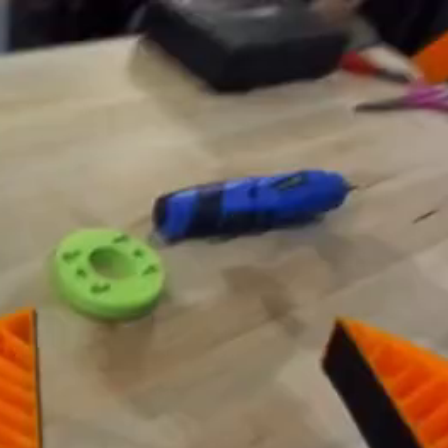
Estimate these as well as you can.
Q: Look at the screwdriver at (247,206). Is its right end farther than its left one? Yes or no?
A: yes
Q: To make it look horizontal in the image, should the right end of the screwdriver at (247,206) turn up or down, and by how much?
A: turn it 10° down
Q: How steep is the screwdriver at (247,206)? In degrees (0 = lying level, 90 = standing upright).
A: 3°
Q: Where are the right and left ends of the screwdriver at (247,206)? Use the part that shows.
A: (351,188) and (153,222)
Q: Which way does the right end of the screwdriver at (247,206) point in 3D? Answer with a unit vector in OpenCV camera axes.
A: (0.80, -0.13, 0.58)
